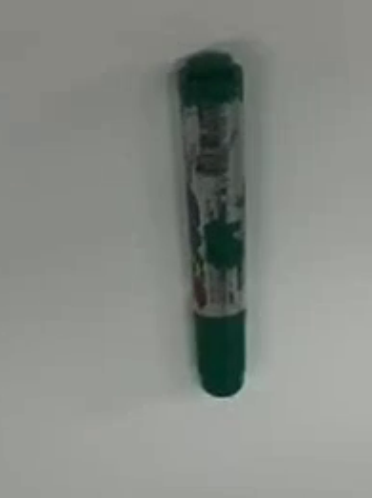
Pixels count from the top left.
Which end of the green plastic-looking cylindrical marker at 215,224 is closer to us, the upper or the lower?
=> Upper.
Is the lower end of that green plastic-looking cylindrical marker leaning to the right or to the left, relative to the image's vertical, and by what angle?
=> 2 degrees right.
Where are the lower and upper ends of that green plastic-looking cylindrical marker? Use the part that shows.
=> 222,396 and 209,50
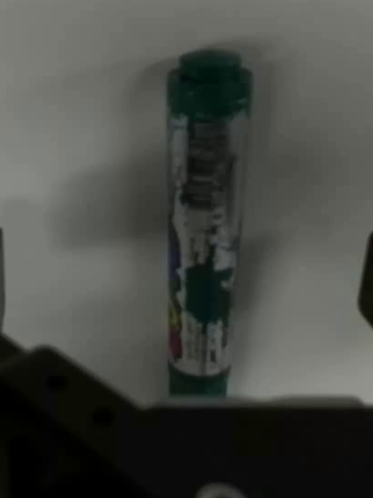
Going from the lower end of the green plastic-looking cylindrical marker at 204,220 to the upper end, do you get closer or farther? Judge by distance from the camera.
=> Closer.
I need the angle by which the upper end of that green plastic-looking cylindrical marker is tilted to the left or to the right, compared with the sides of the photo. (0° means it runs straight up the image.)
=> 2 degrees right.
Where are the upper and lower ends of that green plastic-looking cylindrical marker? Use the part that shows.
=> 211,49 and 197,397
